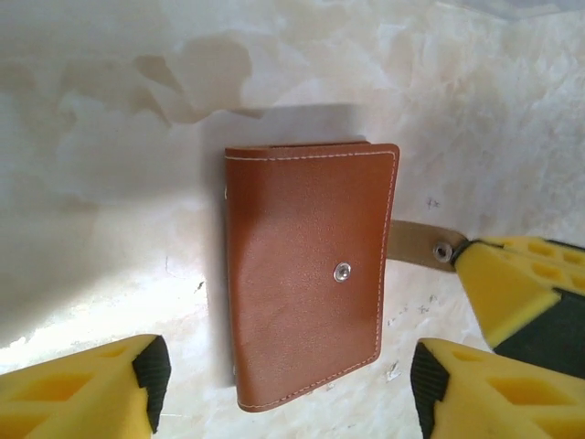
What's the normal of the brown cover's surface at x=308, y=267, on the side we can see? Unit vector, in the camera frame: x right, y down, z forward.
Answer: x=0.52, y=0.25, z=-0.82
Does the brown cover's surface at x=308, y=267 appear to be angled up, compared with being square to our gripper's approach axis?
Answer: yes
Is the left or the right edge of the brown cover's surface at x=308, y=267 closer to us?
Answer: left
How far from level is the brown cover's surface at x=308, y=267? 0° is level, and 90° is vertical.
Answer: 7°
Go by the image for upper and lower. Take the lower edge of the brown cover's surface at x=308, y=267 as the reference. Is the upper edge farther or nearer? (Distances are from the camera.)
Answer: nearer
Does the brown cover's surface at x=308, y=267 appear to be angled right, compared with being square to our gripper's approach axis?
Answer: yes
